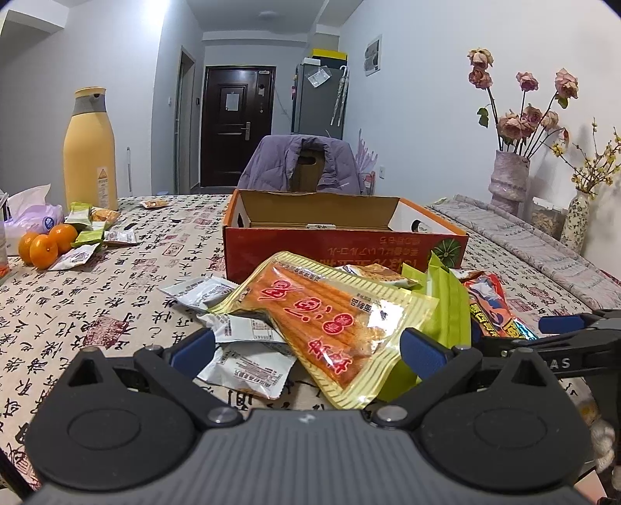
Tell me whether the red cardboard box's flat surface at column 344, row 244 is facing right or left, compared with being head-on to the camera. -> right
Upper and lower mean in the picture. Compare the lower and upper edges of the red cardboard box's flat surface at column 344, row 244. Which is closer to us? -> upper
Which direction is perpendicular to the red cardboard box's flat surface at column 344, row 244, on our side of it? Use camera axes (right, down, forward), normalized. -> (0.17, 0.43, -0.89)
